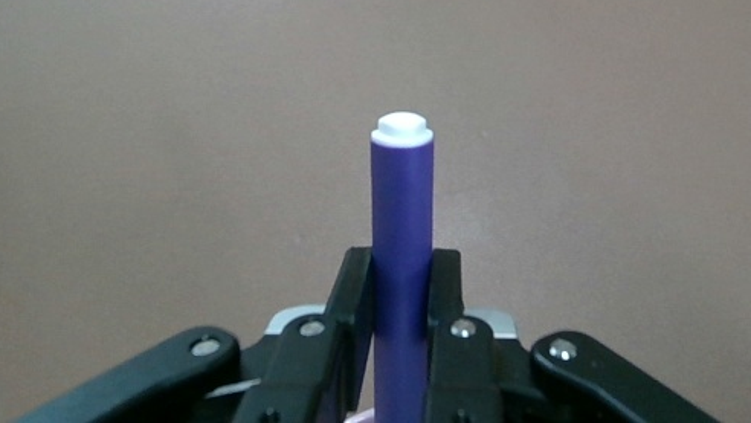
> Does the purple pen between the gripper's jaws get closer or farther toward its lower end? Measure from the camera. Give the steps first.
Ends: lower [398, 422]; upper [404, 113]
Axis, upper to lower (right, down, forward): (0.00, 0.91, 0.42)
Result: farther
